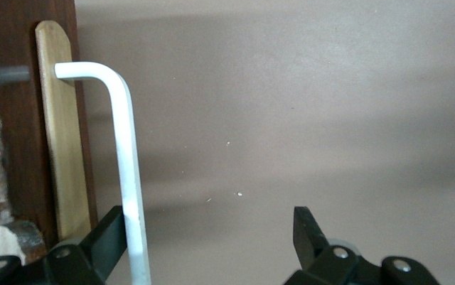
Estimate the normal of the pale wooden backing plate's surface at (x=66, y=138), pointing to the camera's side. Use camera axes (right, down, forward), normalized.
[0.93, -0.10, -0.35]

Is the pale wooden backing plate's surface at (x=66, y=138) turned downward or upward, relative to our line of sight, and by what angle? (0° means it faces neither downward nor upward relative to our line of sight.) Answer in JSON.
{"direction": "up", "degrees": 7}

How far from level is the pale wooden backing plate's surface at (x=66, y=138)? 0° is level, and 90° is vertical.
67°

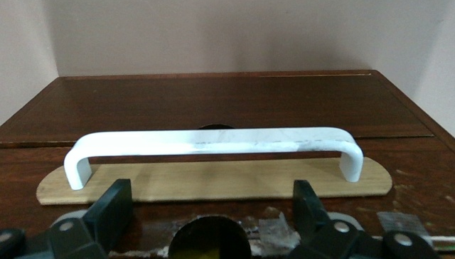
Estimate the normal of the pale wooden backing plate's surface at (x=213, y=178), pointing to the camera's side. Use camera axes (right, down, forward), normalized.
[-0.02, -0.78, -0.62]

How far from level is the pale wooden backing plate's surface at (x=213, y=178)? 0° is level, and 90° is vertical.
89°

